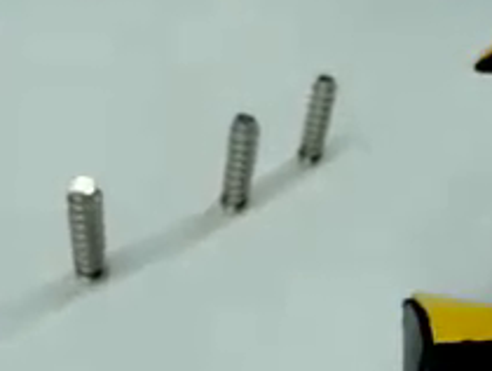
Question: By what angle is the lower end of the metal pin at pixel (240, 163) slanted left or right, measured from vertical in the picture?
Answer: 9 deg left

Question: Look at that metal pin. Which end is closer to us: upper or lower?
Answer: the upper end

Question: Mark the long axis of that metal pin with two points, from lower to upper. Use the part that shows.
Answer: (232, 212) and (247, 113)

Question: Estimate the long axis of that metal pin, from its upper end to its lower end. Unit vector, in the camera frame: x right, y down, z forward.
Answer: [-0.12, 0.75, 0.65]

